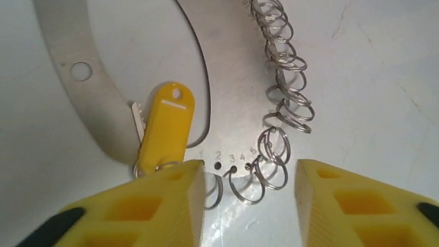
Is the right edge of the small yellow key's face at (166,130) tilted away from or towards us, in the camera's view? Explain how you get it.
Normal (right, down, forward): (0.43, -0.09, -0.90)
Result: Away from us
